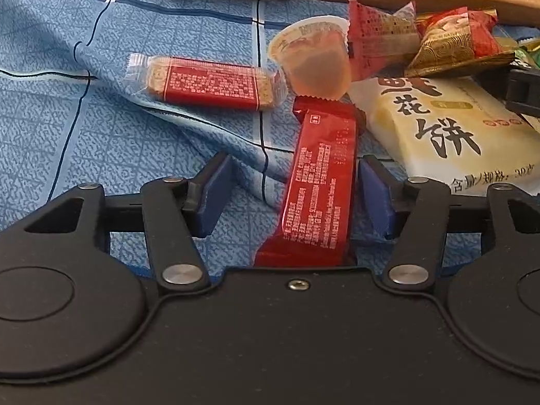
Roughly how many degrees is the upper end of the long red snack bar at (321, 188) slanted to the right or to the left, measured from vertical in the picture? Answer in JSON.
{"direction": "right", "degrees": 8}

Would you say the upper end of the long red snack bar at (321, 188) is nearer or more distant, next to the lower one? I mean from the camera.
More distant.

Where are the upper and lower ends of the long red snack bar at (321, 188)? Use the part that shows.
(332, 98) and (307, 277)

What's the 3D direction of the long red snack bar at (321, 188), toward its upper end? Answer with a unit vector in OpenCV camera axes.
x=0.20, y=-0.86, z=0.47

